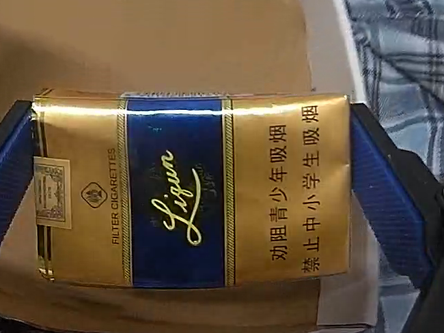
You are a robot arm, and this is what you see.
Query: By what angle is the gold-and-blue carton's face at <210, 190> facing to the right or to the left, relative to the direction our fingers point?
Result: Left by 3 degrees
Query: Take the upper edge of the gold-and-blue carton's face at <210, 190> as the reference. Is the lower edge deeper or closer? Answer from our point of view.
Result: Deeper
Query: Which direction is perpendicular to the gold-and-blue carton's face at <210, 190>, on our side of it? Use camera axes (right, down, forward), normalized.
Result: [0.04, 0.14, -0.99]
